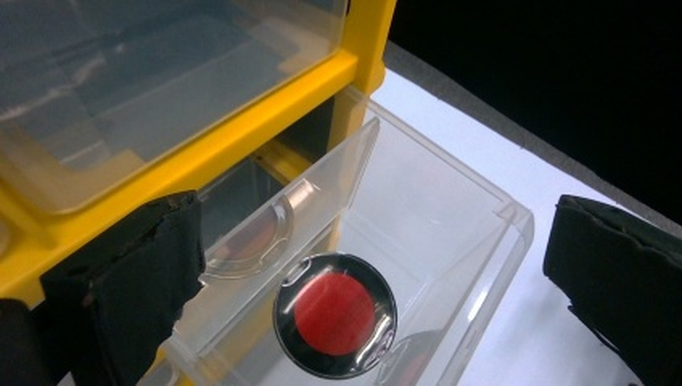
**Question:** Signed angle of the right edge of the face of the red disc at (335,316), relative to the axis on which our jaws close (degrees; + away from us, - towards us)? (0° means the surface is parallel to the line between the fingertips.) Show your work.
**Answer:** Normal (right, down, forward): [0.07, -0.57, -0.82]
Line between the fingertips: [1.00, 0.01, 0.00]
Result: 4

